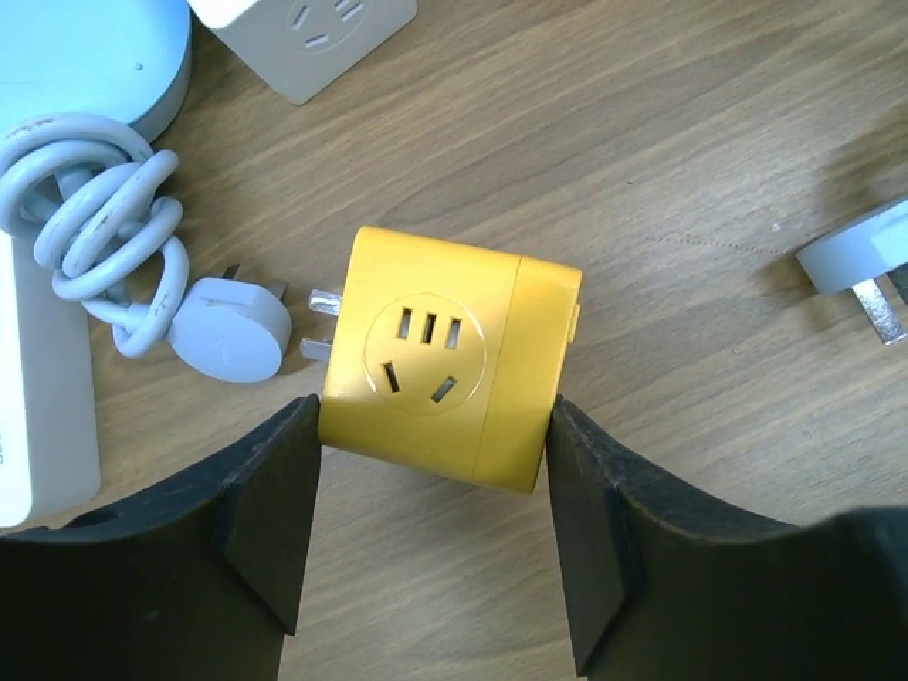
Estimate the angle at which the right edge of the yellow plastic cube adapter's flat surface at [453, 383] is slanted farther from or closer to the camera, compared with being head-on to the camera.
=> 6 degrees closer
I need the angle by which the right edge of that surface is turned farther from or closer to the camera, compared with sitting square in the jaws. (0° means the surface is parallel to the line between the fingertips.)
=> 6 degrees closer
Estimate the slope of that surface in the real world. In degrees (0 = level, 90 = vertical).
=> 2 degrees
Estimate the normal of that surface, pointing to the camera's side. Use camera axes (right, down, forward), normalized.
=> (-0.11, -0.01, -0.99)
